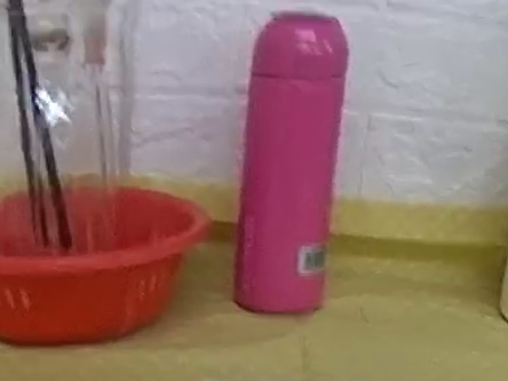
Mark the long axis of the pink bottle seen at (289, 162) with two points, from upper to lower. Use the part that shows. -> (305, 13) and (277, 313)
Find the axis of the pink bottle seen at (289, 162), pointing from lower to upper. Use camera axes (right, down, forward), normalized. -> (0.06, -0.98, -0.17)
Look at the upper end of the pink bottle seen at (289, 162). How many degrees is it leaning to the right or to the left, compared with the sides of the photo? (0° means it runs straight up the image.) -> 5° right.
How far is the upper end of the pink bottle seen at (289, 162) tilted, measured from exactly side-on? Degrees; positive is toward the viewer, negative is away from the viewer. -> 8
